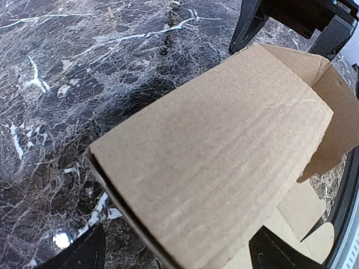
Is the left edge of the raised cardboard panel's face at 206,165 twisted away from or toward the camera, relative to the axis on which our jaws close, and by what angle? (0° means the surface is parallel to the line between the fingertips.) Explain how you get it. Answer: Normal (right, down, forward): x=0.09, y=-0.46, z=-0.88
Line between the fingertips: x=1.00, y=-0.02, z=0.01
Result: 5 degrees toward.
